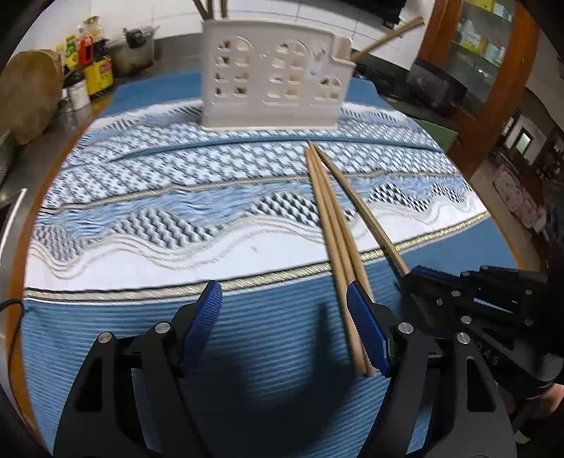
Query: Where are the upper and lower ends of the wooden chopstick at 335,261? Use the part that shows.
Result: 305,147 and 357,375
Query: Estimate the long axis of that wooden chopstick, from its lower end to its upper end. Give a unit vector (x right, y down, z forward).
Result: x=-0.09, y=-0.82, z=0.57
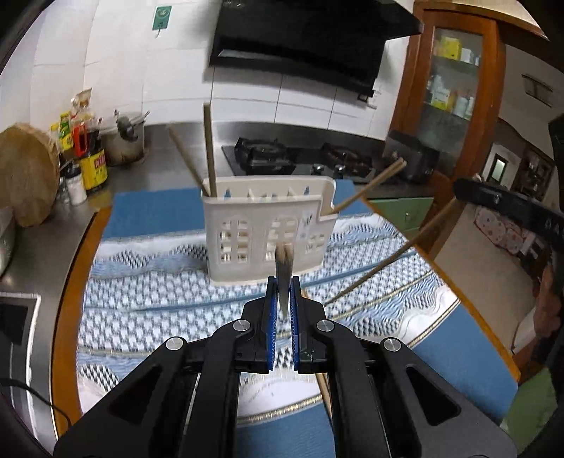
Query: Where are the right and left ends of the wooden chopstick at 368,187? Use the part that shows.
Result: 405,160 and 331,213
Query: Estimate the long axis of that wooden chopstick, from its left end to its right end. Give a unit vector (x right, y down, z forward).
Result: x=0.66, y=-0.50, z=-0.56
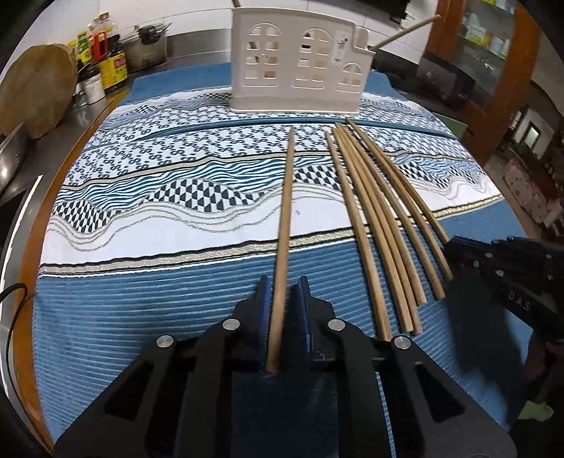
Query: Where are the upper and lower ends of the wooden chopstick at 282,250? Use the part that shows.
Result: 292,127 and 273,372
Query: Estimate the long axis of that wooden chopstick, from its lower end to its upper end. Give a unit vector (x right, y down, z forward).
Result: x=0.07, y=-0.80, z=0.59
